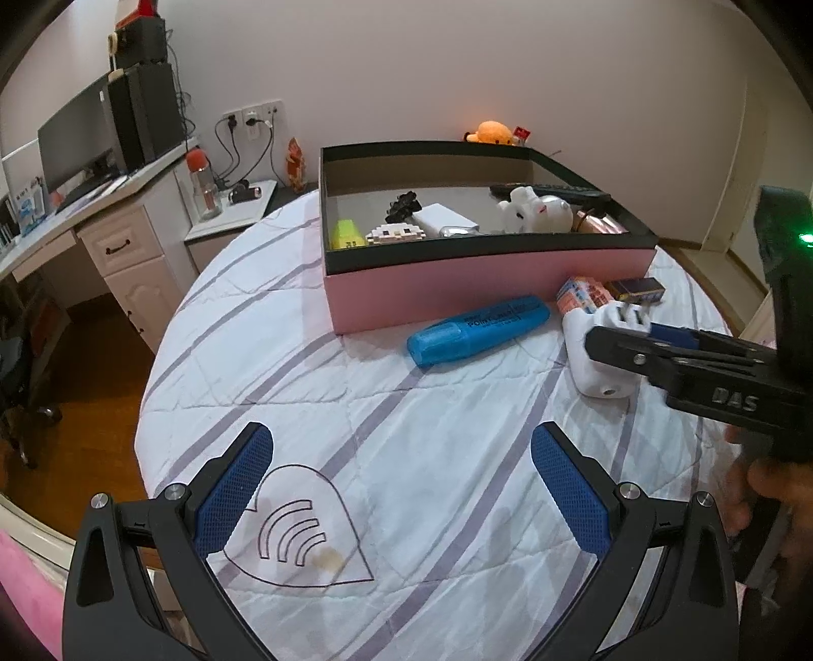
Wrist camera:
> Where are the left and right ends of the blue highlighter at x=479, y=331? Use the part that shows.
x=409, y=356 and x=548, y=306
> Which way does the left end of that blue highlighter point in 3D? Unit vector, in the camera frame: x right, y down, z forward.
x=-0.89, y=0.28, z=-0.36
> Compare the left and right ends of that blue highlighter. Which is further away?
right
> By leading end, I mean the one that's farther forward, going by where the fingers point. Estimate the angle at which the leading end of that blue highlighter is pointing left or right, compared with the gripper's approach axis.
67 deg right
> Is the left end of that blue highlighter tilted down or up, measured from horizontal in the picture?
down
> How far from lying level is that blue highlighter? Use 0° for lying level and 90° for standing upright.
3 deg
